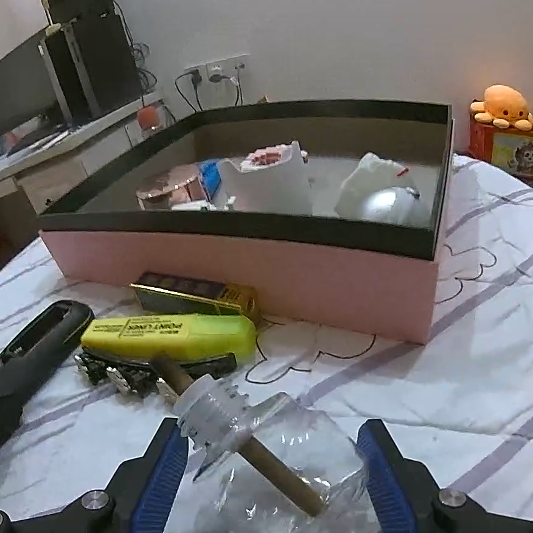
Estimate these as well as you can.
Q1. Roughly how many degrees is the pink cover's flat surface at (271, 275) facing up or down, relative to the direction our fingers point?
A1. down by 34 degrees

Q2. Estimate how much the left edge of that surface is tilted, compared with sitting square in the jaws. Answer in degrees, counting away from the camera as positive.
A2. 26

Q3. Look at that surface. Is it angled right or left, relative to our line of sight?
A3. left

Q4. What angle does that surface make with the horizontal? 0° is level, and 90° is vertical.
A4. 88 degrees

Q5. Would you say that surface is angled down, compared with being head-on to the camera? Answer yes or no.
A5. yes

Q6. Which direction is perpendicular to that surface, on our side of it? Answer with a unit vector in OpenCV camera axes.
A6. [-0.44, 0.56, -0.70]

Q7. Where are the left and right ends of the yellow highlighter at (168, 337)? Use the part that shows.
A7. (81, 339) and (255, 334)

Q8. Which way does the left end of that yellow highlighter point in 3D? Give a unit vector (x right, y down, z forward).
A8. [-0.96, 0.08, 0.25]

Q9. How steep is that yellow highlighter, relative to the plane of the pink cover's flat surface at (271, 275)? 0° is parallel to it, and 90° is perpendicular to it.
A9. 17 degrees

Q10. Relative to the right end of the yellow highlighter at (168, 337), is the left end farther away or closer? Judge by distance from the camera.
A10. farther away

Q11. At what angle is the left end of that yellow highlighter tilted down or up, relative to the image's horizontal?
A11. down by 2 degrees

